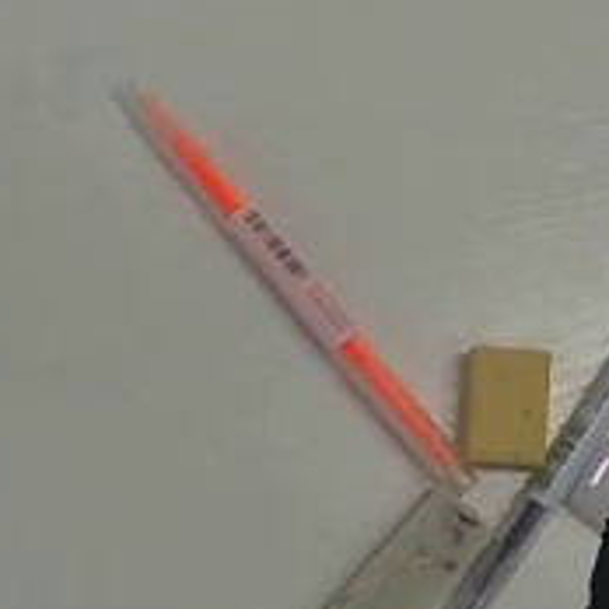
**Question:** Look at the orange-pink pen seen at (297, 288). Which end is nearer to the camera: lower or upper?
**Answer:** Lower.

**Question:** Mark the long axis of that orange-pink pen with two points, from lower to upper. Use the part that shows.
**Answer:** (466, 488) and (126, 87)

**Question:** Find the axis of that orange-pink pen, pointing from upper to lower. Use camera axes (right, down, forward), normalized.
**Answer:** x=0.64, y=0.75, z=-0.16

